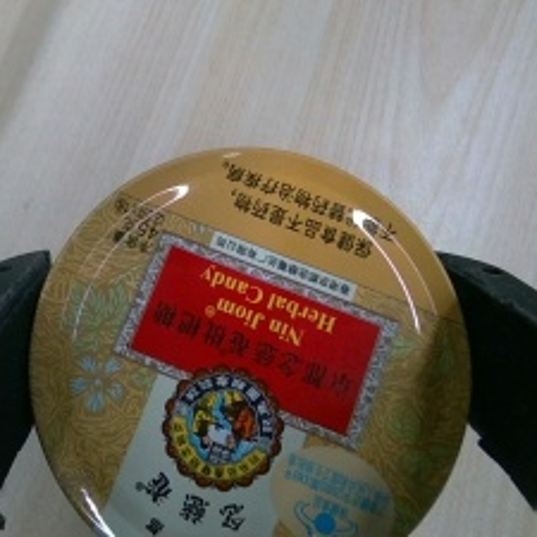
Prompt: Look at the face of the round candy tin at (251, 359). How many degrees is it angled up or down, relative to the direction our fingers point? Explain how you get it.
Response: Normal (right, down, forward): (0.12, -0.07, -0.99)
Fingers: (-0.14, -0.33, 0.93)
Result: Up by 24 degrees.

